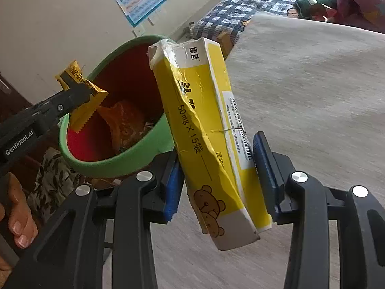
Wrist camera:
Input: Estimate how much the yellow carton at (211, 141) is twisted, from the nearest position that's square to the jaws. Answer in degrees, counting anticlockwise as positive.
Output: 20
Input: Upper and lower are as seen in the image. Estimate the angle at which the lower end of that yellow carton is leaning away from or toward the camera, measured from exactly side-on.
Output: 8° toward
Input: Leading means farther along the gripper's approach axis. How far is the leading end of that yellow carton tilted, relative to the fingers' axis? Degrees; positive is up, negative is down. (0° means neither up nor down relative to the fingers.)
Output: 54
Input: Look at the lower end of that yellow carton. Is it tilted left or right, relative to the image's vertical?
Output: Right
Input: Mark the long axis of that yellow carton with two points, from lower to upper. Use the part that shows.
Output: (245, 244) and (182, 34)
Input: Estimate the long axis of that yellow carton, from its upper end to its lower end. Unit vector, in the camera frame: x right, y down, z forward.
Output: x=0.26, y=0.96, z=-0.12
